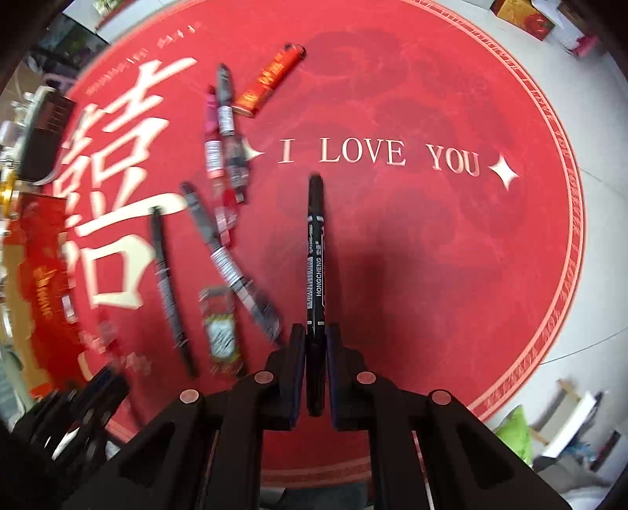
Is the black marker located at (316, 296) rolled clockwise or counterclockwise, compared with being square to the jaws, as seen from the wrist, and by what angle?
0 degrees
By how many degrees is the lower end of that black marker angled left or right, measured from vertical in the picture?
0 degrees
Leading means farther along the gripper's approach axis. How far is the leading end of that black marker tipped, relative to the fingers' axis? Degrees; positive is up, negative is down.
65
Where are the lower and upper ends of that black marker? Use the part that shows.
(316, 416) and (315, 174)
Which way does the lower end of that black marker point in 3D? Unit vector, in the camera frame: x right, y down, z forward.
x=0.00, y=0.97, z=-0.23
